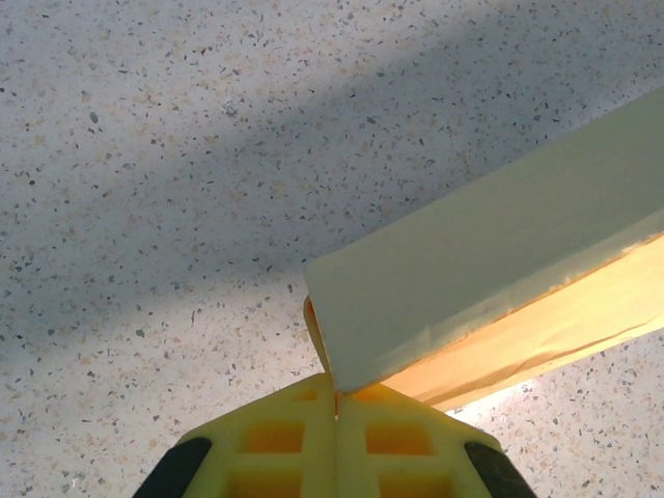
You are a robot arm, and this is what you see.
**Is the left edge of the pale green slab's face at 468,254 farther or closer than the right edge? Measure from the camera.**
Farther.

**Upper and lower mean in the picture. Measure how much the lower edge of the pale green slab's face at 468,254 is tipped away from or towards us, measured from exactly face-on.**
42° towards.

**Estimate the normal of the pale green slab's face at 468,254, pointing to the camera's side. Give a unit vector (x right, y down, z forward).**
x=-0.34, y=-0.67, z=-0.66

